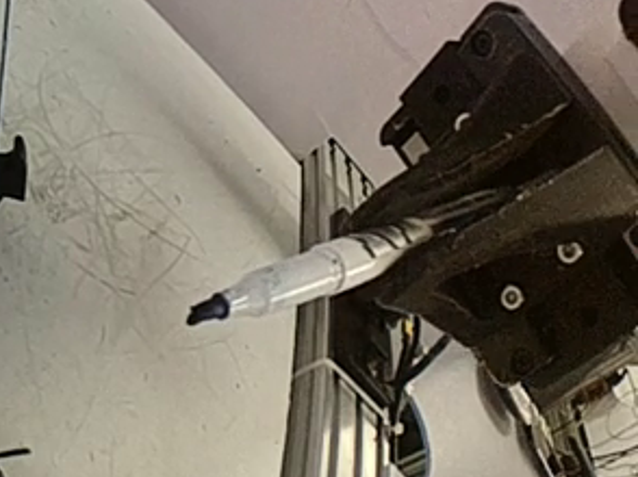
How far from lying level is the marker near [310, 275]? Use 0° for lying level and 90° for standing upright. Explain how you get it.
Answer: Ends: right [432, 225]; left [187, 319]
Axis, left to right (right, down, forward): x=0.67, y=-0.22, z=0.71
Up: x=0.79, y=-0.51, z=-0.34
Result: 23°
